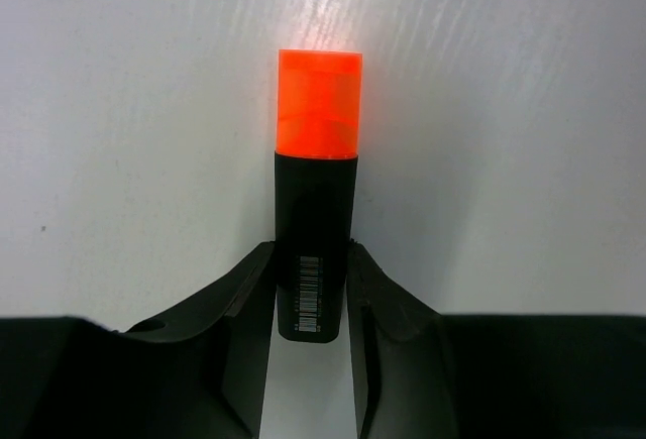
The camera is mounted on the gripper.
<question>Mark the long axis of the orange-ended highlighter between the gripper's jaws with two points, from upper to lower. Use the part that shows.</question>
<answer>column 319, row 51 and column 309, row 342</answer>
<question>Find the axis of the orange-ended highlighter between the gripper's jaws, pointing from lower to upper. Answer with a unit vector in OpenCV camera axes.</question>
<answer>[0.04, -0.91, -0.40]</answer>
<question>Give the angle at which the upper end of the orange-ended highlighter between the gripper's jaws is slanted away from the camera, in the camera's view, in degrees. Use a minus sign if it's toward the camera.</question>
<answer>-24</answer>
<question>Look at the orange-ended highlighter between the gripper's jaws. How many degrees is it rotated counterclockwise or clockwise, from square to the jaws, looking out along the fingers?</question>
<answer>3° clockwise</answer>
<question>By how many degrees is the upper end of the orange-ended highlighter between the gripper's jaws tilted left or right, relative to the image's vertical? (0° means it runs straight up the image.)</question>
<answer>2° right</answer>
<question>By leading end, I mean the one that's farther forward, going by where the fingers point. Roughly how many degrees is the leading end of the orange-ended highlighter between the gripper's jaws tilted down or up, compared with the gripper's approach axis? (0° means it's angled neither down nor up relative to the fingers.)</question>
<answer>62° up</answer>
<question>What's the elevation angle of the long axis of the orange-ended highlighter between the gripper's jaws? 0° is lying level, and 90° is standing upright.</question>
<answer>4°</answer>
